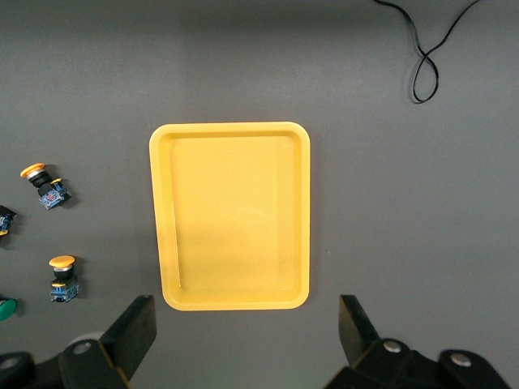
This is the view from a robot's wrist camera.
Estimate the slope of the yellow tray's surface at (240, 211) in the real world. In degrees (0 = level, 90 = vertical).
0 degrees.
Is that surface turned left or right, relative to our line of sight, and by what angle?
4 degrees left.
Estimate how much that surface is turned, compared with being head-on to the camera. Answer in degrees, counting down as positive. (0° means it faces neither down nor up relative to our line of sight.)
14
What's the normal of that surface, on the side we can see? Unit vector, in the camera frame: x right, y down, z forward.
x=-0.01, y=0.19, z=-0.98
